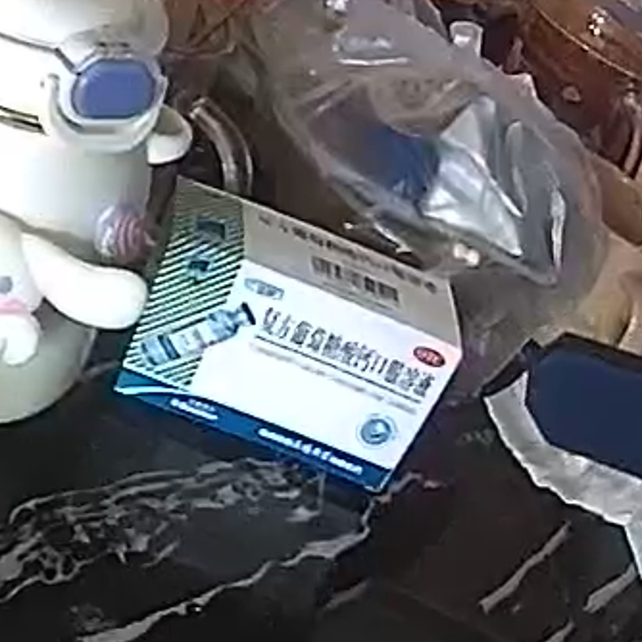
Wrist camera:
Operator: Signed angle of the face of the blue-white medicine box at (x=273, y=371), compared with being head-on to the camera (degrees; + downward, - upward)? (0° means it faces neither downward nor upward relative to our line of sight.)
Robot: 37
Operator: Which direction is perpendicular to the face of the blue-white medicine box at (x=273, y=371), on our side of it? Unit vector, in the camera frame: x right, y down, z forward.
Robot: [0.05, 0.57, -0.82]
